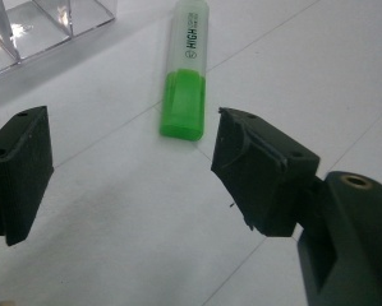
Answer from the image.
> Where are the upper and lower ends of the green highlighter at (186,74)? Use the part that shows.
(192,0) and (180,139)
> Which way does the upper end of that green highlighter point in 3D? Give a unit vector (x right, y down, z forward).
(0.05, -0.86, 0.51)
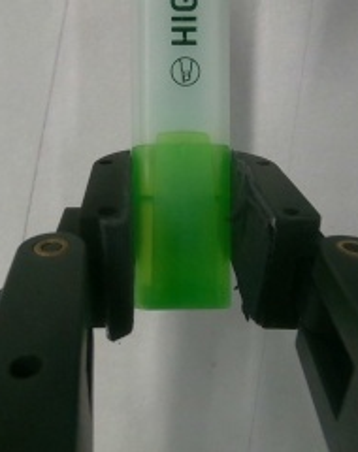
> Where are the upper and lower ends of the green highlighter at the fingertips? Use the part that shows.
(187,0) and (178,309)
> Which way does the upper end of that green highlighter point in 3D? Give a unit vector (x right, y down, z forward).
(0.03, -1.00, -0.01)
